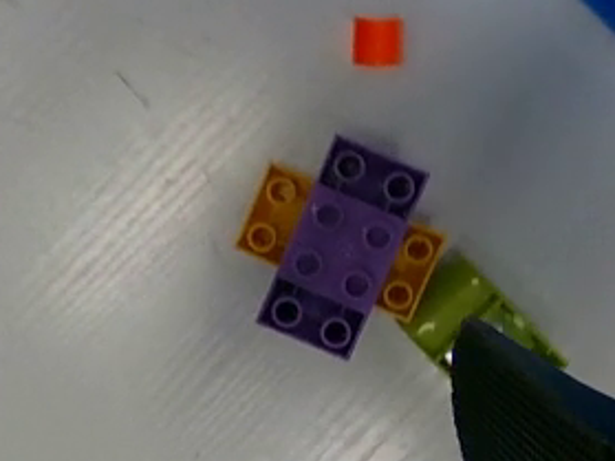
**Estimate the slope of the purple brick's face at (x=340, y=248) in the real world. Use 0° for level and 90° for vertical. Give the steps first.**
Normal (right, down, forward): (0.03, 0.07, -1.00)
Up: (0.00, 0.10, -0.99)
Result: 3°

